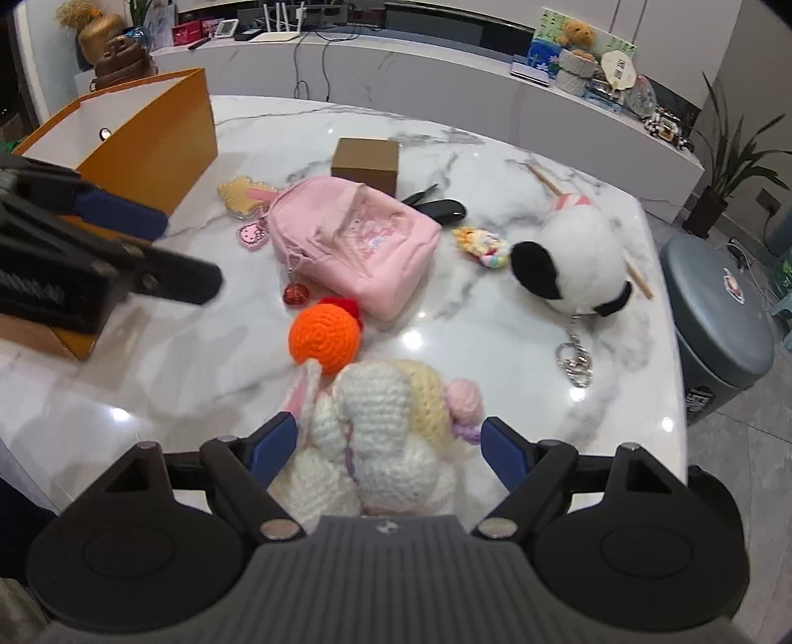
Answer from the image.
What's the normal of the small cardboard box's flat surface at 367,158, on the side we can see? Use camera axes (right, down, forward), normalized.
(0.09, -0.56, -0.82)

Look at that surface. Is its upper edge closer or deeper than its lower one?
deeper

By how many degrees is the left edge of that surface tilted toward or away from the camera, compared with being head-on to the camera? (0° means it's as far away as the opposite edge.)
4° toward

